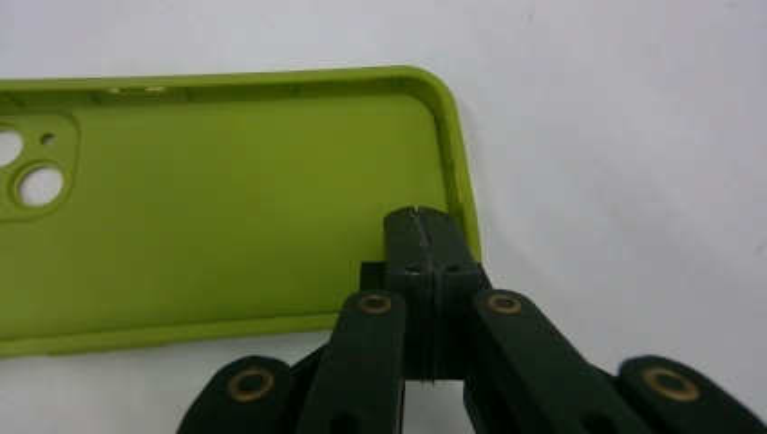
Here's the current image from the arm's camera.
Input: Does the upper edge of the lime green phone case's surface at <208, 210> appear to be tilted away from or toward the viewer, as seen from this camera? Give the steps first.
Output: Normal (right, down, forward): x=0.09, y=-0.25, z=-0.97
Result: away
